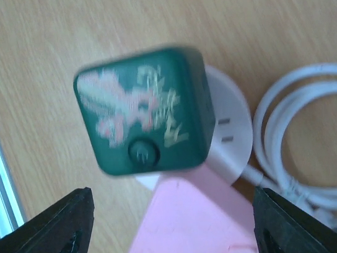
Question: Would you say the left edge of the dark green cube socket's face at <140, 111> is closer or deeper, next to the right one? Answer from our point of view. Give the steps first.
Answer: Normal (right, down, forward): [-0.25, 0.30, -0.92]
Result: deeper

